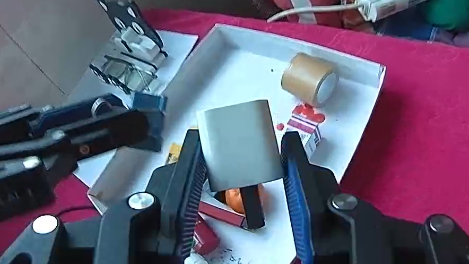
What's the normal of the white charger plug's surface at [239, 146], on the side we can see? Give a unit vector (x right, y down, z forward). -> [-0.11, -0.17, -0.98]
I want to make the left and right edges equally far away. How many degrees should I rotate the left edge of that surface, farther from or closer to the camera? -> Turn it closer to the camera by 5 degrees.
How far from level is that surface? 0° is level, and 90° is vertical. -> 23 degrees.
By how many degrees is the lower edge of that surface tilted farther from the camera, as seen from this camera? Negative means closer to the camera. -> -8
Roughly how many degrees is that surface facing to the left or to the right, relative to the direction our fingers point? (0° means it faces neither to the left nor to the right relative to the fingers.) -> To the left by 6 degrees.
